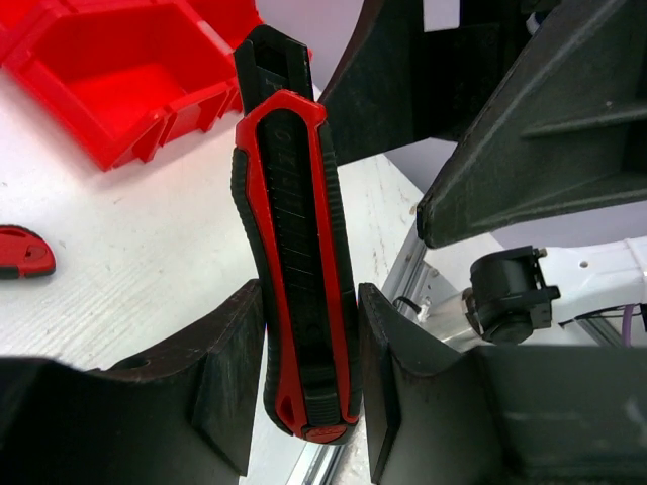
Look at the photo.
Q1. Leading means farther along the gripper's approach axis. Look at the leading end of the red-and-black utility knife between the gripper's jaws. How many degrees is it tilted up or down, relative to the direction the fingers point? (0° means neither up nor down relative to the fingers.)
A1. up by 57°

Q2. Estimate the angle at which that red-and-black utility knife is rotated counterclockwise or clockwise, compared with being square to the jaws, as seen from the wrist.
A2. counterclockwise by 8°

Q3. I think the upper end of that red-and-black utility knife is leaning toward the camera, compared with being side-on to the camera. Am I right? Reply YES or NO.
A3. YES

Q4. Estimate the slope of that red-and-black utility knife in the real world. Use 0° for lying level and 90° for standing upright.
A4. 35°

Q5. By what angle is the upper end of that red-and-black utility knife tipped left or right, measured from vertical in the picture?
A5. left by 8°

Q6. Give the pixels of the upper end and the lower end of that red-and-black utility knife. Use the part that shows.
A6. (267, 25) and (328, 445)

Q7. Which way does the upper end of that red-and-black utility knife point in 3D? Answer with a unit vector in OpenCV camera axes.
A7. x=-0.12, y=-0.95, z=-0.28

